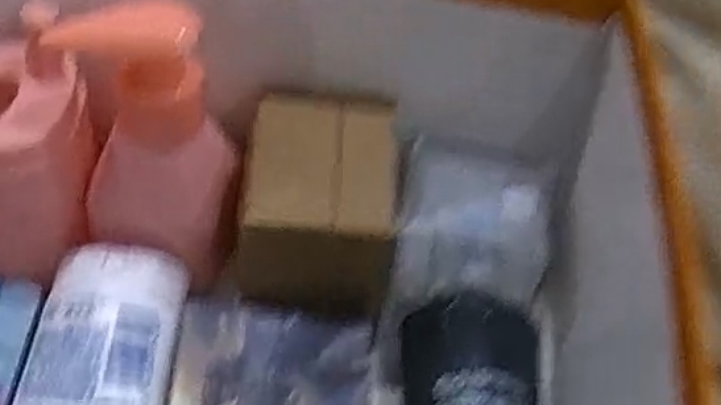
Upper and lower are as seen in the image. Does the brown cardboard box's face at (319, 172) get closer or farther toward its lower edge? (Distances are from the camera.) Closer
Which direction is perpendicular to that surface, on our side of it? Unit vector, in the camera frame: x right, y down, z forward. (0.10, -0.64, -0.76)
